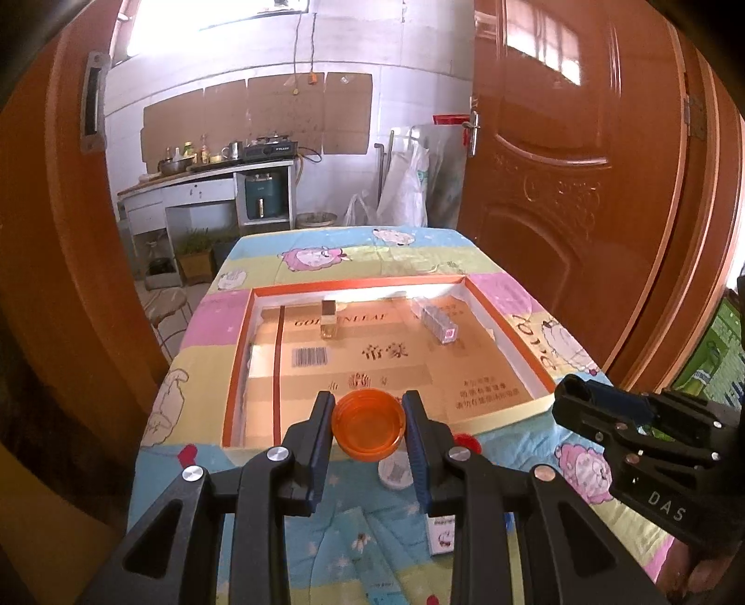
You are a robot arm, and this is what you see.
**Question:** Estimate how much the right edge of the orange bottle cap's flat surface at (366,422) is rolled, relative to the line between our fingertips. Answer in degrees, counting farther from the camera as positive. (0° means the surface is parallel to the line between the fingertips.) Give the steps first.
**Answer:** Normal (right, down, forward): [-0.03, -0.50, -0.86]
Line between the fingertips: [1.00, 0.01, 0.02]
Result: -3

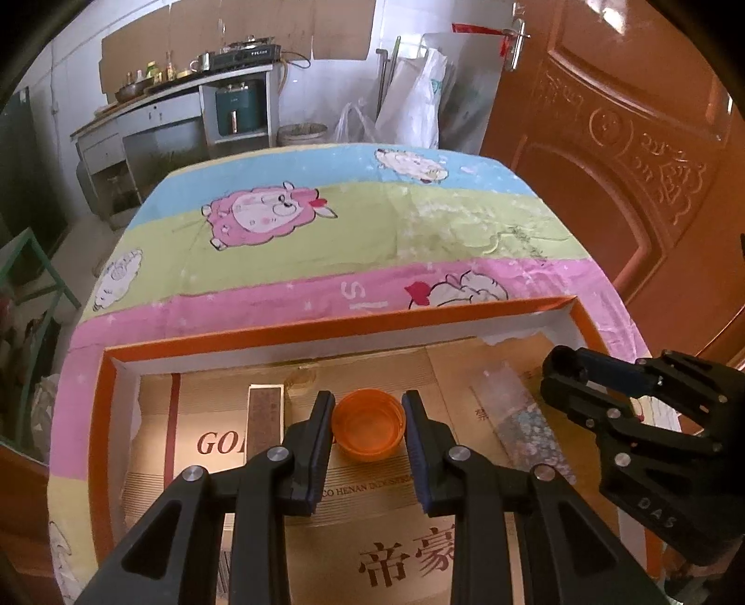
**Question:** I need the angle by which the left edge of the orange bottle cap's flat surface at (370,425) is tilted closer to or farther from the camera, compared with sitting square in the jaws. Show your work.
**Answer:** Normal (right, down, forward): [0.01, -0.38, -0.93]
Line between the fingertips: [1.00, 0.01, 0.02]
Result: farther from the camera by 1°

